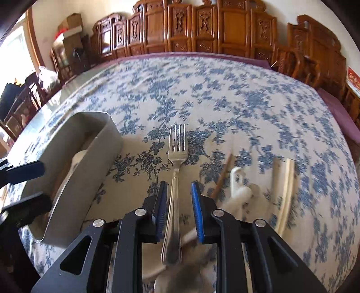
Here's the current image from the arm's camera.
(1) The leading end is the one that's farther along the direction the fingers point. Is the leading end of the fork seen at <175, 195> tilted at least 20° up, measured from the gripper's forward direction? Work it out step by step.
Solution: Ends: upper <180, 124>; lower <169, 265>
Axis, lower to upper (right, down, forward): x=0.06, y=-0.76, z=0.65
Fingers: x=-0.01, y=-0.22, z=0.98
Result: yep
